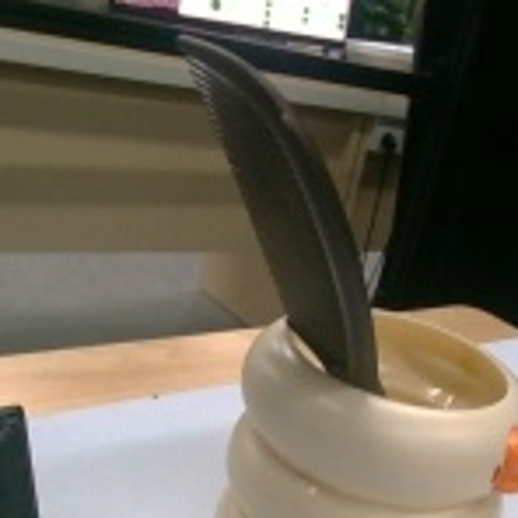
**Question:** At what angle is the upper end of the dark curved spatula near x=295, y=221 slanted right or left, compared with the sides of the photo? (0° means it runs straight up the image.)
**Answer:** Left by 21 degrees

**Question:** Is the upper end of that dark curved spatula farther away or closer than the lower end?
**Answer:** Closer

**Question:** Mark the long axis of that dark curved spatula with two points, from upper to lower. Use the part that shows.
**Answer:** x=216, y=20 and x=365, y=399

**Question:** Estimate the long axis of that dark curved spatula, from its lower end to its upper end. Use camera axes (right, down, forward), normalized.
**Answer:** [-0.35, -0.77, -0.53]

